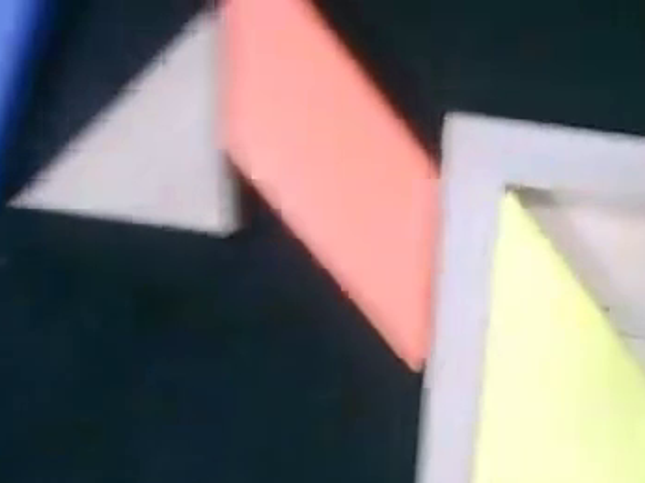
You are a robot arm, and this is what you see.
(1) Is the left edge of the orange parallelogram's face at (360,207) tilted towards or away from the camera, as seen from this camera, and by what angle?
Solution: away by 12°
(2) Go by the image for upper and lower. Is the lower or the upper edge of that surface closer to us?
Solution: upper
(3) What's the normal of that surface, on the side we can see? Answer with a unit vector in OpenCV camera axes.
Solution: (-0.24, 0.25, -0.94)
